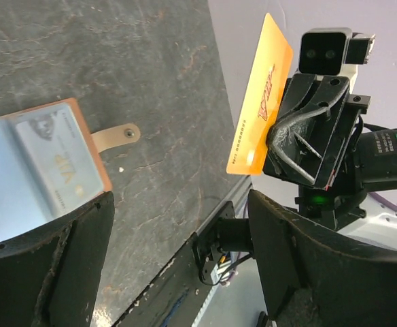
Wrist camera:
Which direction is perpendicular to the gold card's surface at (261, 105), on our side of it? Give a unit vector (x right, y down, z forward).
[0.80, 0.25, -0.55]
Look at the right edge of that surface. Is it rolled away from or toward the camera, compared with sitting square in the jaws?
away
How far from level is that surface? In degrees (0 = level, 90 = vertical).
23 deg
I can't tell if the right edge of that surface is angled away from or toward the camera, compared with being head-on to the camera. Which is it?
away
